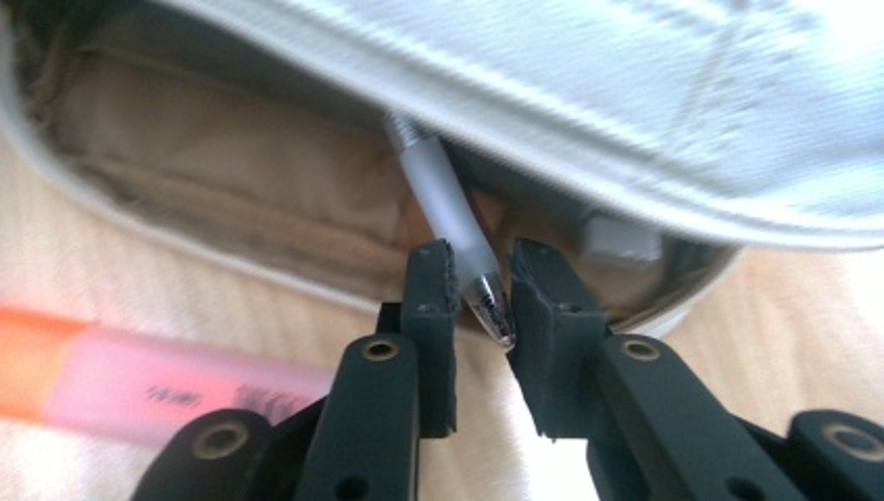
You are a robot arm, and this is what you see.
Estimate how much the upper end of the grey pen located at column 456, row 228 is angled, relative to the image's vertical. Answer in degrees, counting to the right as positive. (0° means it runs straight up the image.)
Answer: -26
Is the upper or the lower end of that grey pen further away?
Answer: Upper
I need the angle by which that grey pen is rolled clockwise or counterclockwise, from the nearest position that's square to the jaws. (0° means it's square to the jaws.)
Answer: 29° CCW
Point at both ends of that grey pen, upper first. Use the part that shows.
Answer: column 398, row 108 and column 512, row 346
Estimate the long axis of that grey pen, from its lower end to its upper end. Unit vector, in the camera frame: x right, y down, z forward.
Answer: [-0.39, -0.86, 0.33]
